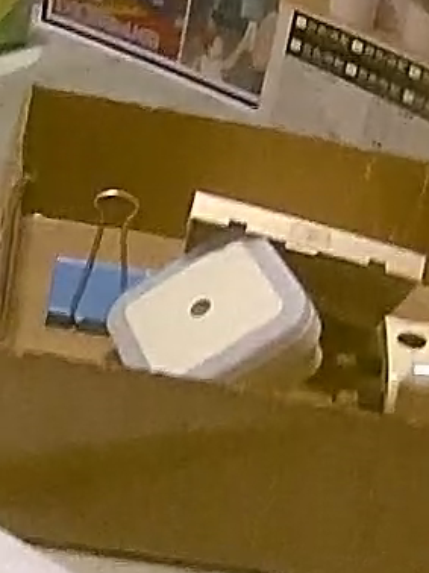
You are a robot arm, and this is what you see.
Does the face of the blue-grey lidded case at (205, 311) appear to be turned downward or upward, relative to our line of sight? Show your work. Normal (right, down, forward): (-0.40, -0.68, -0.62)
Result: Up.
